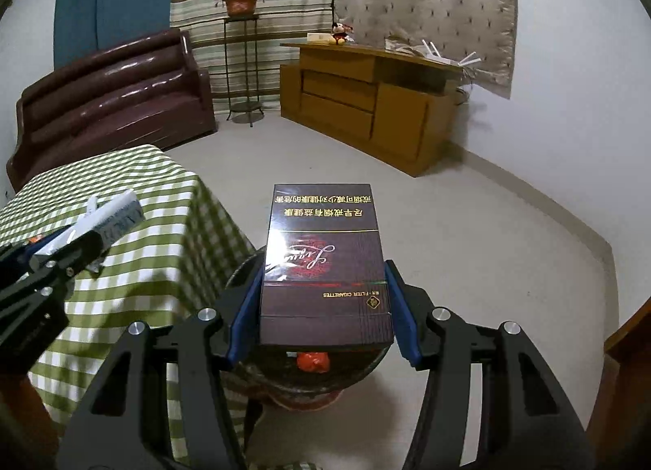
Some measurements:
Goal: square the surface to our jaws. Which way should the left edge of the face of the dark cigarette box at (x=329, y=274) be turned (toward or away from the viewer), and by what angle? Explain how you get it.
Normal (right, down, forward): [0.05, -0.51, -0.86]
Line between the fingertips: [1.00, 0.00, 0.00]
Result: Turn it away from the viewer by 3 deg.
